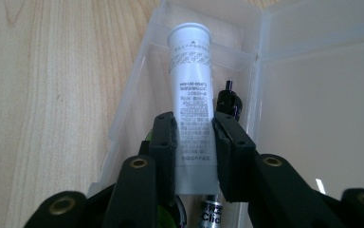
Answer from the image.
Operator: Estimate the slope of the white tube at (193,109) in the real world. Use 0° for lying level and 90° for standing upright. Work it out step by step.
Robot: Ends: upper (187,23); lower (199,194)
Axis, lower to upper (right, down, forward): [-0.05, -0.96, 0.28]
Up: [0.20, -0.30, -0.93]
Result: 1 degree
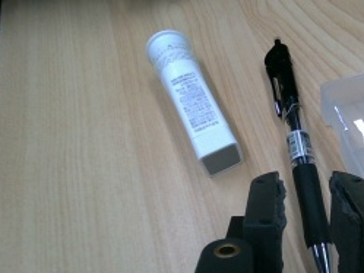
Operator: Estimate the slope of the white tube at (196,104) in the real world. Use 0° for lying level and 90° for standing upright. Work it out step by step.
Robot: Ends: upper (159,31); lower (227,168)
Axis, lower to upper (right, down, forward): [-0.30, -0.73, 0.62]
Up: [-0.33, -0.58, -0.75]
Result: 3 degrees
